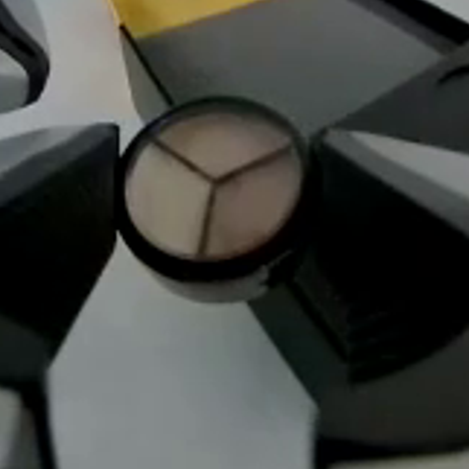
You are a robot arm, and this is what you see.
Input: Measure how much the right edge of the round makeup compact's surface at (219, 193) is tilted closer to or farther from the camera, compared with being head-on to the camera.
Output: closer to the camera by 5 degrees
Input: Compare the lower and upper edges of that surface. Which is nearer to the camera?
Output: the lower edge
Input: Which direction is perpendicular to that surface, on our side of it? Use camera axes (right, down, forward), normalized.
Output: [-0.05, -0.29, -0.96]
